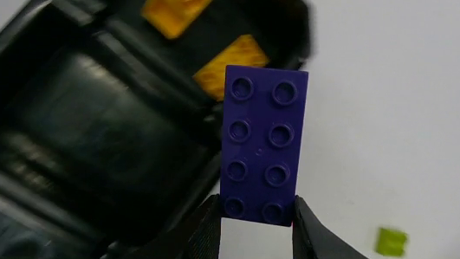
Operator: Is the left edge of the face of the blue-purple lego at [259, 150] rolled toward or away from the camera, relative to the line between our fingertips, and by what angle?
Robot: 3° away from the camera.
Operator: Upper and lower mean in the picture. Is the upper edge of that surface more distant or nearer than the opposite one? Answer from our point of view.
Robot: Nearer.
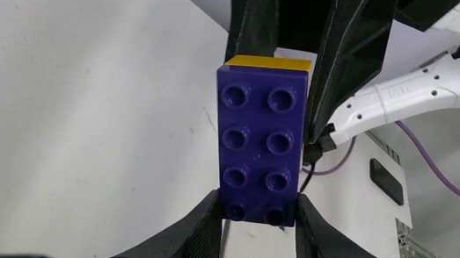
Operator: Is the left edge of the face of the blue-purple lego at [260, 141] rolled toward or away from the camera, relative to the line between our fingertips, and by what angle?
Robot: 5° away from the camera.
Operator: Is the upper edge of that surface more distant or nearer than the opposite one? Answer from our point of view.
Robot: Nearer.
